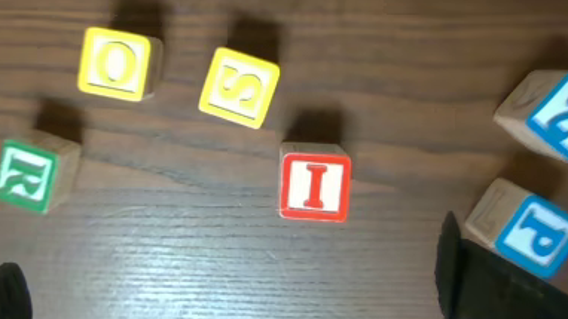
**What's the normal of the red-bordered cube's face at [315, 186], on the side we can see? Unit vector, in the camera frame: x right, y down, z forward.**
[0.03, 0.21, -0.98]

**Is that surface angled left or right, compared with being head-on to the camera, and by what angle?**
right by 6°

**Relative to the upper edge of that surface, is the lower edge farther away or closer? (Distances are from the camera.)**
farther away

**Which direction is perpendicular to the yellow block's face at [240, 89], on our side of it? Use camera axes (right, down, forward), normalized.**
[0.04, 0.22, -0.98]

